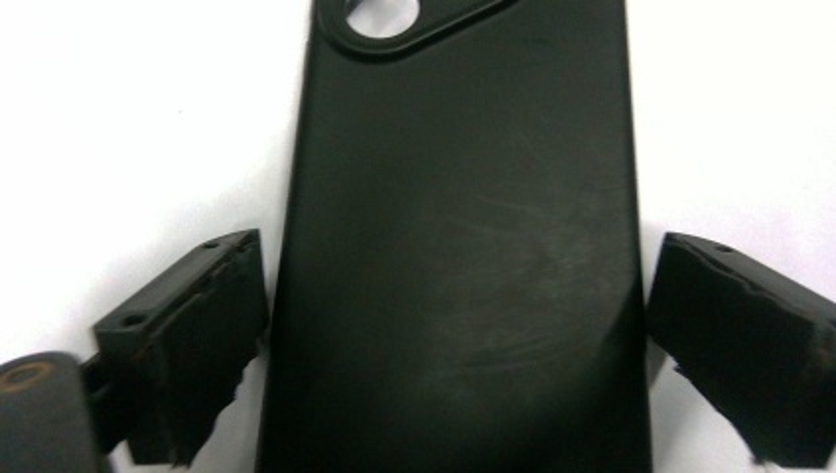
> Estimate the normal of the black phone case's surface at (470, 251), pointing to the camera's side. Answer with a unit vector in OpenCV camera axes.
x=0.00, y=-0.18, z=-0.98
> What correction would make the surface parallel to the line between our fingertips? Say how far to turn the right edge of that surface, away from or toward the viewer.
0°
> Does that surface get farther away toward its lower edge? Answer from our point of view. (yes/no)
no
